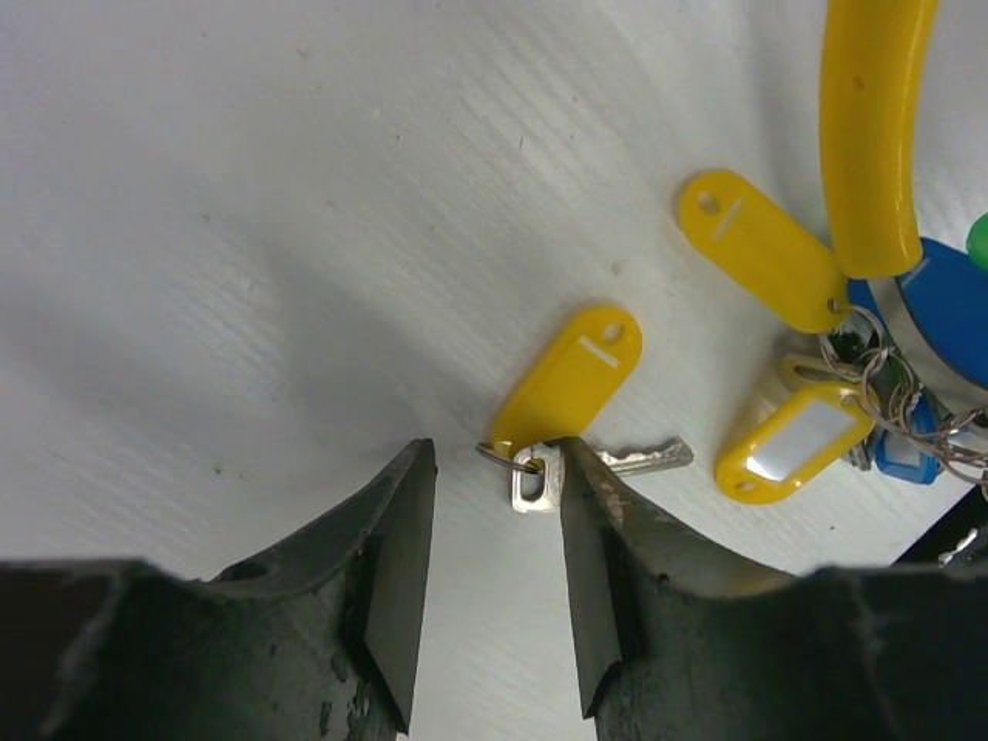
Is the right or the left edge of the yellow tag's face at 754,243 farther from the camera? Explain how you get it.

Normal (right, down, forward): (0.08, 0.18, -0.98)
Result: The right edge.

